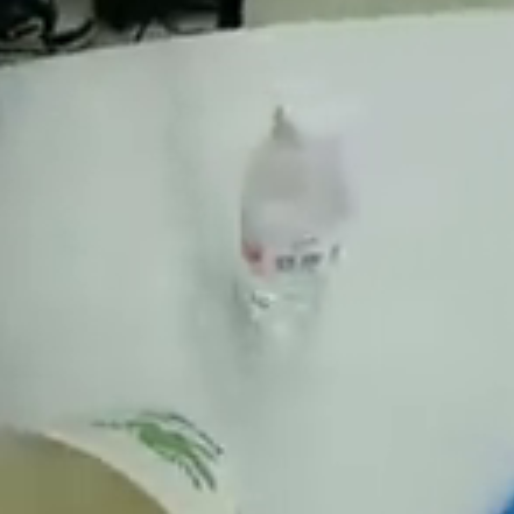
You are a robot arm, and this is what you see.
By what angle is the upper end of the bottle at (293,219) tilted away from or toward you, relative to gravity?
away by 11°
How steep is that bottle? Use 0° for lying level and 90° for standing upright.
79°
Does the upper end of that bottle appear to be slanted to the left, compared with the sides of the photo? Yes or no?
no
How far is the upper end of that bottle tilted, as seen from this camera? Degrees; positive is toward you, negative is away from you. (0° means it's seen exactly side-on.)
44
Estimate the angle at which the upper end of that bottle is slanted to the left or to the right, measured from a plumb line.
left by 1°
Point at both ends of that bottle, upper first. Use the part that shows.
(308,112) and (278,325)
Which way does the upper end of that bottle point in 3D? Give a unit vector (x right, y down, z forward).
x=0.07, y=-0.69, z=-0.72
